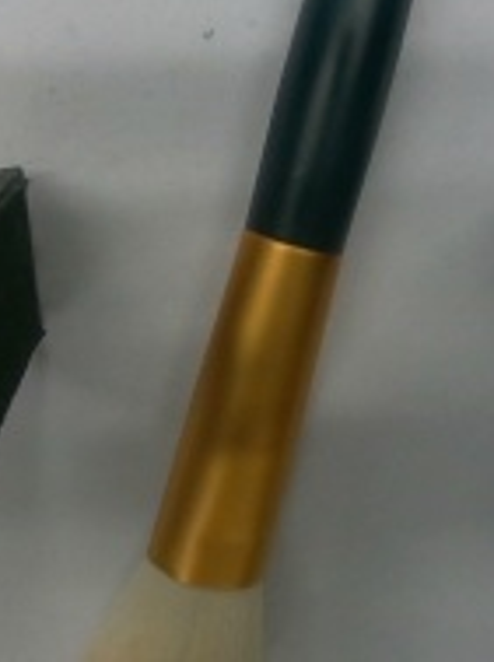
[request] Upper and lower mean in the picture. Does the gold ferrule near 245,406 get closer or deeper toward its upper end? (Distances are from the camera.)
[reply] Closer.
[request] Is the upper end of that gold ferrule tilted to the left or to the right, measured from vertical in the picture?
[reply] Right.
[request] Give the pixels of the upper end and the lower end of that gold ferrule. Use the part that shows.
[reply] 287,242 and 198,585
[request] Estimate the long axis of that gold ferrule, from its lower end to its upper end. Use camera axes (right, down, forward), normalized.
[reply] x=0.24, y=-0.93, z=-0.27
